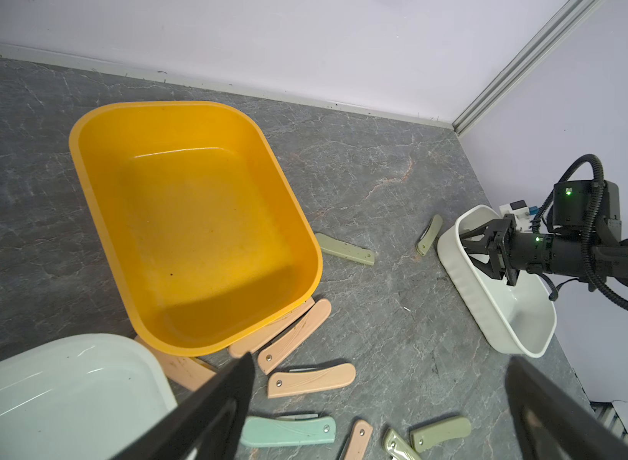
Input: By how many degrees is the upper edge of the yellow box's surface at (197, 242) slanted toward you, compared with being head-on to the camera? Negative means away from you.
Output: -22
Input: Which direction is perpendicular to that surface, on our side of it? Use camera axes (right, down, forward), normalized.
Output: x=0.30, y=-0.41, z=-0.86
